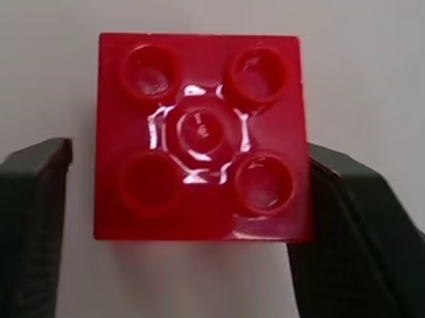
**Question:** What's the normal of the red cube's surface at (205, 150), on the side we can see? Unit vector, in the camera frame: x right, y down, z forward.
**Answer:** [0.21, -0.13, -0.97]

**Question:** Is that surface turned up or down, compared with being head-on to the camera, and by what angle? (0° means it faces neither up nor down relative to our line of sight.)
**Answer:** 8° up

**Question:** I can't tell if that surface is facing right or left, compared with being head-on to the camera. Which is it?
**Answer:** Right

